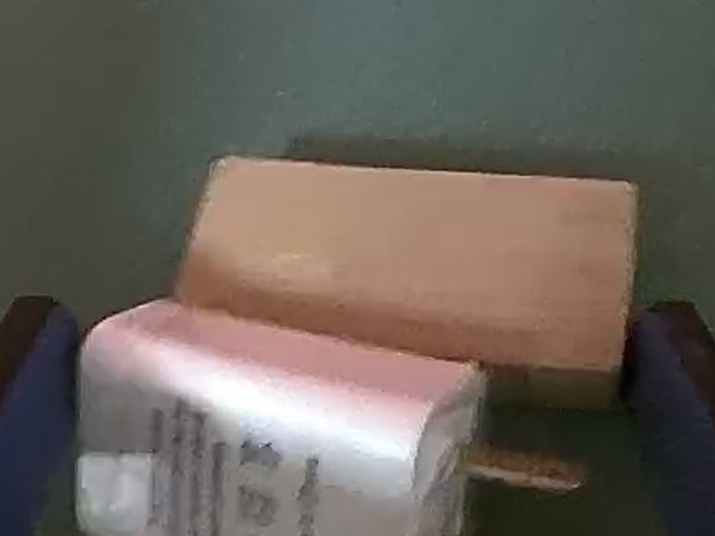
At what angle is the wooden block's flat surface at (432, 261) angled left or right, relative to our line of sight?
11 degrees left
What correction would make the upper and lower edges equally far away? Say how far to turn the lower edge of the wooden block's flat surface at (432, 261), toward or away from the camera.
turn it 27 degrees away from the camera
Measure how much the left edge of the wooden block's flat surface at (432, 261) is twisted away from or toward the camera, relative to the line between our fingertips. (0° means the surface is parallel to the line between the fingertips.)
14 degrees away from the camera
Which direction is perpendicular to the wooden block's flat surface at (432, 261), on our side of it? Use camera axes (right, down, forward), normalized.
[-0.23, -0.45, -0.86]
